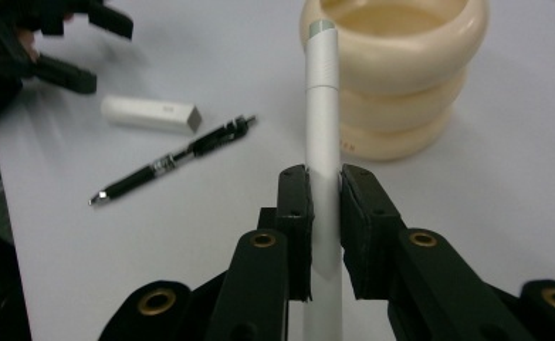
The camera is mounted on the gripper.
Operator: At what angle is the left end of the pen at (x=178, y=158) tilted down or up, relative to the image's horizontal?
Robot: Down by 27°
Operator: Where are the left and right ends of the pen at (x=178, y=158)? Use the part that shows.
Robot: (x=88, y=203) and (x=255, y=119)
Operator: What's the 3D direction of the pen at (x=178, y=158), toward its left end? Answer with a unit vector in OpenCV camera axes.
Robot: (-0.88, 0.47, -0.09)
